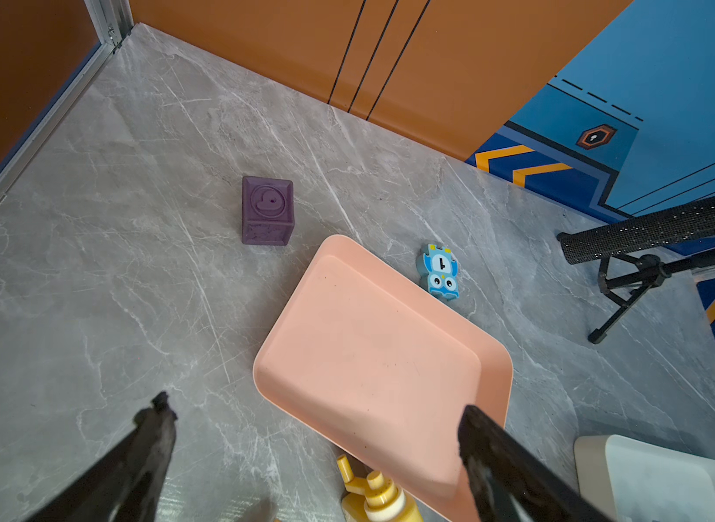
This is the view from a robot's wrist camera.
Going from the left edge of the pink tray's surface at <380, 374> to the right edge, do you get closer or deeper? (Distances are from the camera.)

deeper

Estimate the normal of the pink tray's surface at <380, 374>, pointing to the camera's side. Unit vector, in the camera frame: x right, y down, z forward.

[0.39, -0.35, -0.85]

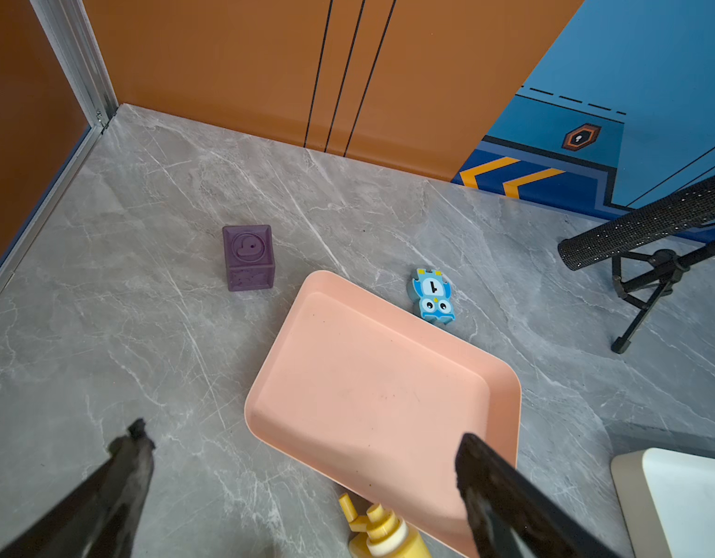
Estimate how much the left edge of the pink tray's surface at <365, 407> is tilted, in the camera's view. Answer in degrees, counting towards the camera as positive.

19

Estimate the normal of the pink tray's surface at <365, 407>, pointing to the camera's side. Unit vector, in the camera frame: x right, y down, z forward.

[0.30, -0.45, -0.84]

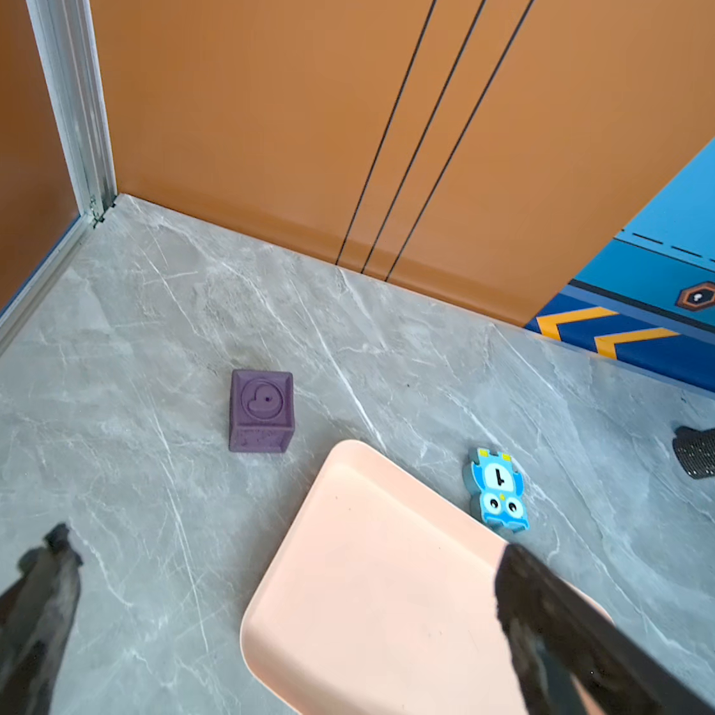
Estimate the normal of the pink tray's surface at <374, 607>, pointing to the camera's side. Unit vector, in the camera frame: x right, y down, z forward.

[0.31, -0.51, -0.80]

